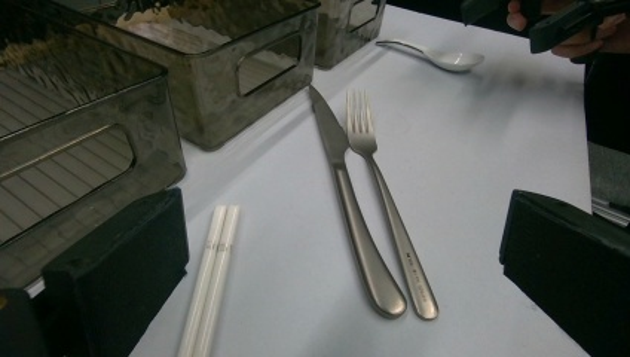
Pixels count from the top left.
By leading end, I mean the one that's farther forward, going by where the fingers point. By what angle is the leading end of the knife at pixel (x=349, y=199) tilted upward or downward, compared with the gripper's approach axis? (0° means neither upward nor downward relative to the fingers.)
Upward by 27°.
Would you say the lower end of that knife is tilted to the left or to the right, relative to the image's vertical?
To the right.
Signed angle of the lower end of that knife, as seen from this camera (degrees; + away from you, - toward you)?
-46
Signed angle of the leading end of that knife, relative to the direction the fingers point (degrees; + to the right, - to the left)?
-9
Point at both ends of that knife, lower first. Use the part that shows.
(x=385, y=320) and (x=315, y=84)
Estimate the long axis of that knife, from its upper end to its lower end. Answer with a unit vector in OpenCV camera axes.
x=0.14, y=0.70, z=-0.70
